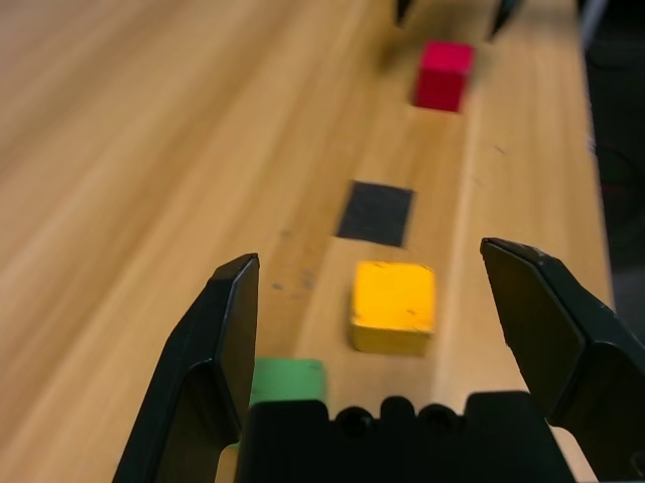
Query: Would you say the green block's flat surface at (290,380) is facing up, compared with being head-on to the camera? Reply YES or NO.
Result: YES
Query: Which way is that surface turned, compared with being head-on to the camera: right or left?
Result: left
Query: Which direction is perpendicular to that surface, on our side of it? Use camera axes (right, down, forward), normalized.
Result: x=-0.15, y=-0.57, z=-0.81
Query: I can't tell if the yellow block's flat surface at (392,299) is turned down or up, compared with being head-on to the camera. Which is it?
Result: up
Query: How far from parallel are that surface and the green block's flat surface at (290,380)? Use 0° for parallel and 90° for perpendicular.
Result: 3 degrees
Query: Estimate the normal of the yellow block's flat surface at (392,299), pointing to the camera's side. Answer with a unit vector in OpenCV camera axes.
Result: x=-0.10, y=-0.57, z=-0.81
